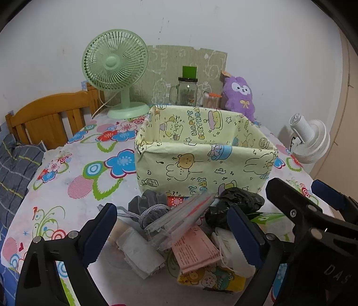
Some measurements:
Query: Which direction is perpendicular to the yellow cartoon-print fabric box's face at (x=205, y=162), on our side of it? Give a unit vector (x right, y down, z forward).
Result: x=0.05, y=0.59, z=-0.81
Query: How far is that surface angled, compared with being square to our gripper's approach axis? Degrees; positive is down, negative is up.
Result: 25
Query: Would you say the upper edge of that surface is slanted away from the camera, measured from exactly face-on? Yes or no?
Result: No.
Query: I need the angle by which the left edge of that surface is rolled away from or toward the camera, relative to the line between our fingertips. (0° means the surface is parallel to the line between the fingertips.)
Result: 0 degrees.
